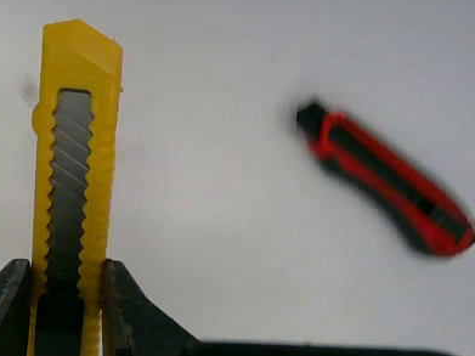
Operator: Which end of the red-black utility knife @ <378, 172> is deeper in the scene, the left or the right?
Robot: The right end.
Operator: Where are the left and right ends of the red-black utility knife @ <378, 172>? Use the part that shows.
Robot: <301, 107> and <467, 247>
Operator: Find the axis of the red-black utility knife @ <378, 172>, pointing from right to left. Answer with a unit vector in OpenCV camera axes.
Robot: x=-0.74, y=-0.63, z=-0.24
